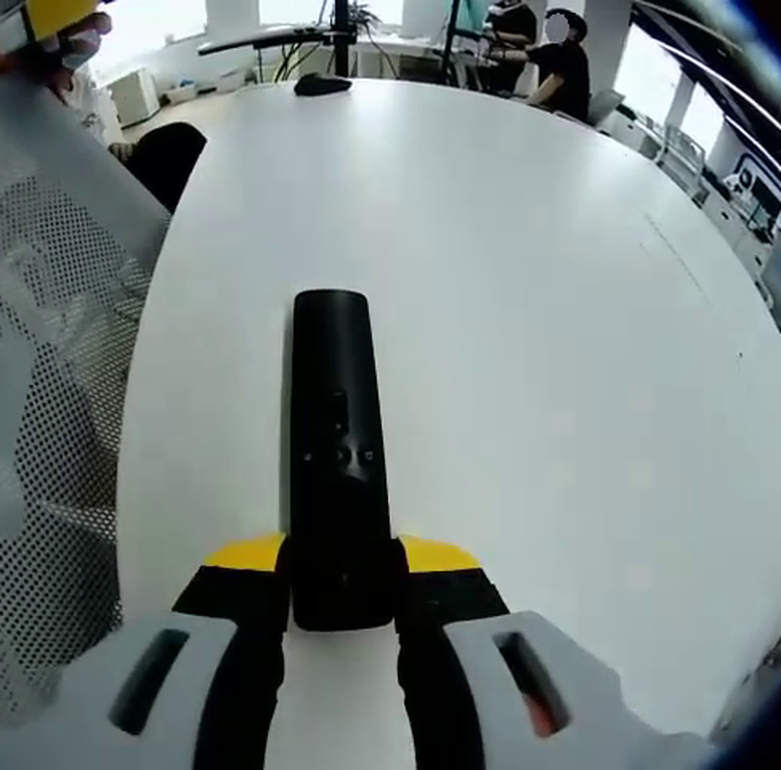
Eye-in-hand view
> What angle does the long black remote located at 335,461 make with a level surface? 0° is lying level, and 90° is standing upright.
1°
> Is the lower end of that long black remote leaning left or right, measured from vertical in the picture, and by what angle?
right by 2°
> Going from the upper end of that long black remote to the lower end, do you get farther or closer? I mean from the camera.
closer
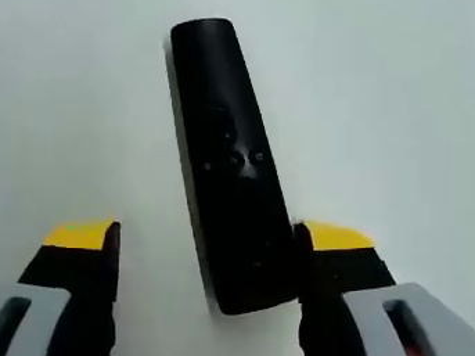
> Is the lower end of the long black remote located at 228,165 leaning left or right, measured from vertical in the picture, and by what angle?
right by 13°
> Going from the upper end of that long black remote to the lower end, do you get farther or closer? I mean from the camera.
closer
